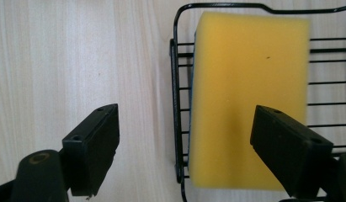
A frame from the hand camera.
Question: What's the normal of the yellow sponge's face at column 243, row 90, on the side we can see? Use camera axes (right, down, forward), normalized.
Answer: x=0.07, y=0.00, z=-1.00

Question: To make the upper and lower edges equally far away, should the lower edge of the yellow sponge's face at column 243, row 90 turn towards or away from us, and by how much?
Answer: Turn it 3° away from us

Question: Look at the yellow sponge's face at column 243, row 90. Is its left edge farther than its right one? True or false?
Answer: False

